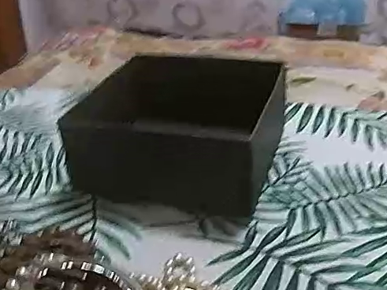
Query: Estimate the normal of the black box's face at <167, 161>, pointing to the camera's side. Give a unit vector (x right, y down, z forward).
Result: x=-0.31, y=0.50, z=-0.81
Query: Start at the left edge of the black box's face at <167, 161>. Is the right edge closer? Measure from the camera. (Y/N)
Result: Y
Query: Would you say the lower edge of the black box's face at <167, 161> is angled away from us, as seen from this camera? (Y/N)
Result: Y
